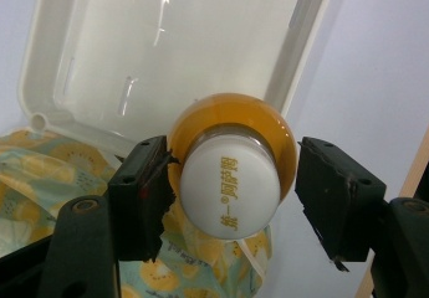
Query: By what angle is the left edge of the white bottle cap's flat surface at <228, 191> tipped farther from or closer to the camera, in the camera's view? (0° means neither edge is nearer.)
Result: Farther from the camera by 2 degrees
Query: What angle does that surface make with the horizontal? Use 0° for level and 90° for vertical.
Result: 5 degrees
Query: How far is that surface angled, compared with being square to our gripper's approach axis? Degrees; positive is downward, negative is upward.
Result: -3
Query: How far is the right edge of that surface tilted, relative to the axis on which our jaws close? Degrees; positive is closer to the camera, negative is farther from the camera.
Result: 5
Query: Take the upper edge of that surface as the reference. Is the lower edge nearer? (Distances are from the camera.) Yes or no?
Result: No
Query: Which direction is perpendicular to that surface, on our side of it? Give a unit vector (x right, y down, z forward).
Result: [-0.07, 0.26, -0.96]
